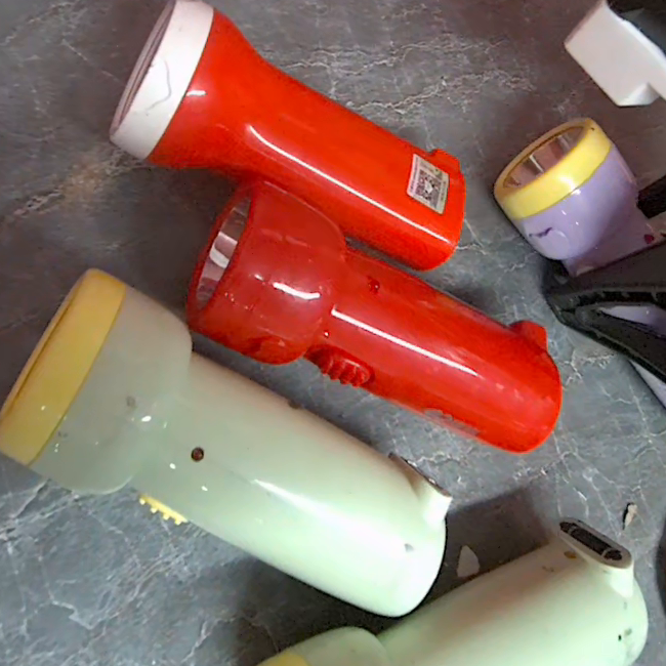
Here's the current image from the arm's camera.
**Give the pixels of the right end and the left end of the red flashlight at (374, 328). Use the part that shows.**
(556, 419) and (207, 245)

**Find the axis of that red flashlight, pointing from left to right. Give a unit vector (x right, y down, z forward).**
(0.82, 0.36, 0.45)

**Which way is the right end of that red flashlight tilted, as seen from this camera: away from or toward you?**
Away from me.

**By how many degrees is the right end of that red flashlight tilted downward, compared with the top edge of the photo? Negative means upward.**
27

